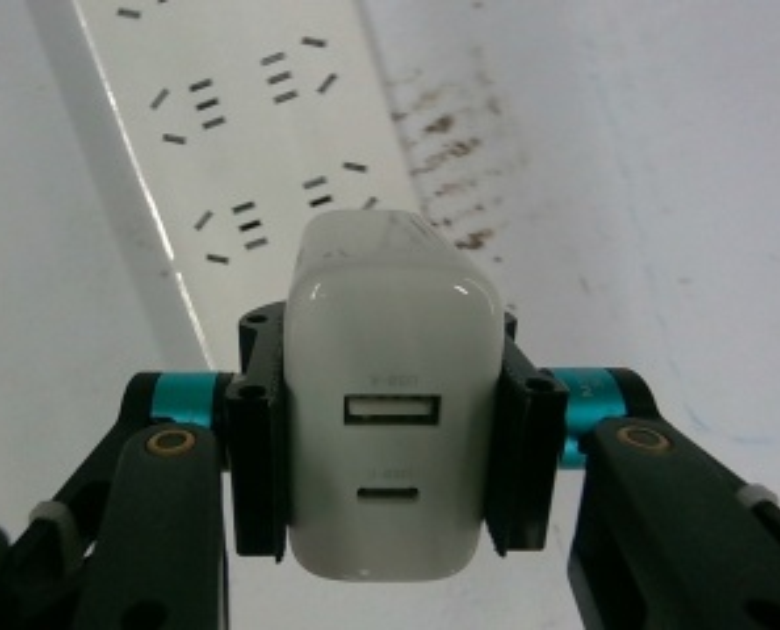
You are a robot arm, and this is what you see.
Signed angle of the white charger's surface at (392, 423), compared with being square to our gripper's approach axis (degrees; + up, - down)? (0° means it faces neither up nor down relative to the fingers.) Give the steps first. Normal (right, down, forward): x=0.11, y=0.27, z=-0.96
Fingers: x=-0.13, y=-0.30, z=0.95
Result: 2
